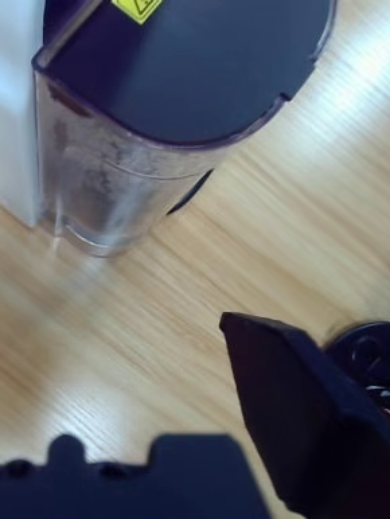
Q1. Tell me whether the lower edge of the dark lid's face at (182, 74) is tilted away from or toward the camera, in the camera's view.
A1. Toward.

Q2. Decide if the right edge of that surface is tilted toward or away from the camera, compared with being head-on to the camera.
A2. Away.

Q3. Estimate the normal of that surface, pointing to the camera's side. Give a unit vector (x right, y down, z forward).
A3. (0.35, -0.21, -0.92)

